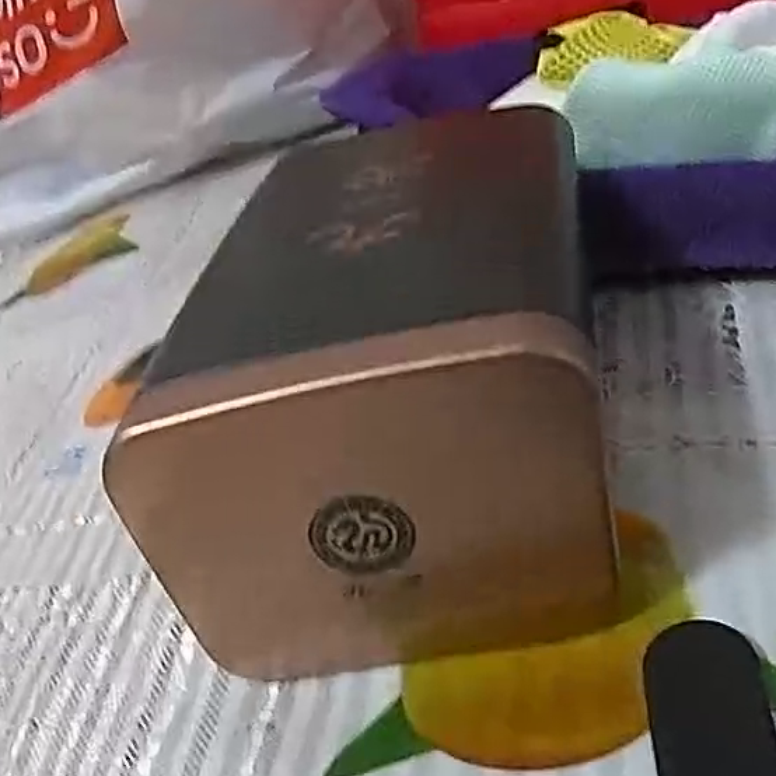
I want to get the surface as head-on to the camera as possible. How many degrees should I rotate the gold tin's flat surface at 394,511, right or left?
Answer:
turn it 6° right
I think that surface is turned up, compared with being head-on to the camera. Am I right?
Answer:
no
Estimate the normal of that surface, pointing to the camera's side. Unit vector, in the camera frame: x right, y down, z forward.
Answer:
[-0.10, 0.52, -0.85]
